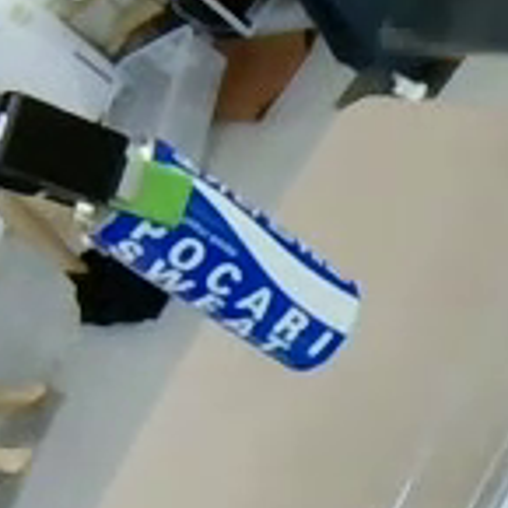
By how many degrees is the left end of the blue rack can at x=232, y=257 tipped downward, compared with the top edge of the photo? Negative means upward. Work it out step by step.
Ends: left x=119, y=172; right x=345, y=341
Result: -37
